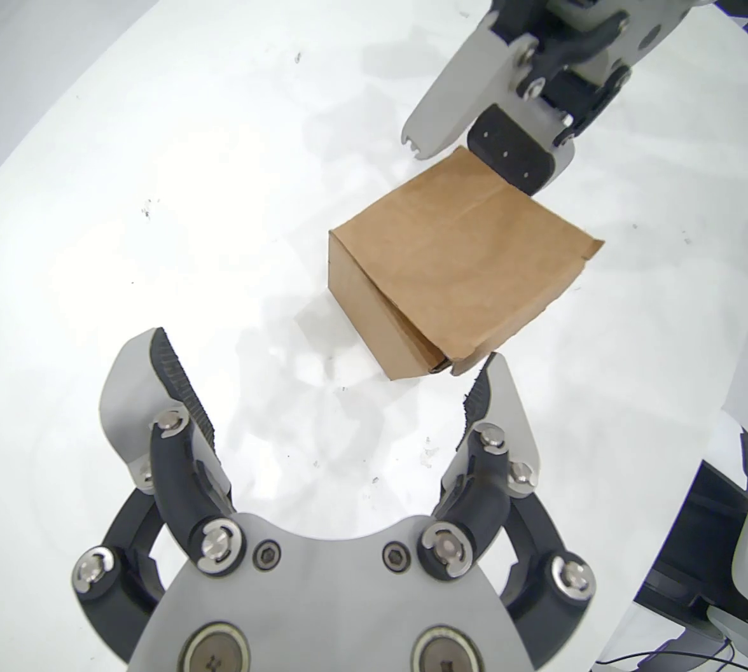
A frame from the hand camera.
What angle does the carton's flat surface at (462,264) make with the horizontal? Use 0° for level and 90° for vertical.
15 degrees.

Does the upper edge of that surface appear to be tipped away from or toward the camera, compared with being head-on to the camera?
Away from the camera.

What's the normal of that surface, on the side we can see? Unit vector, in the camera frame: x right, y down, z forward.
x=0.00, y=-0.35, z=-0.94

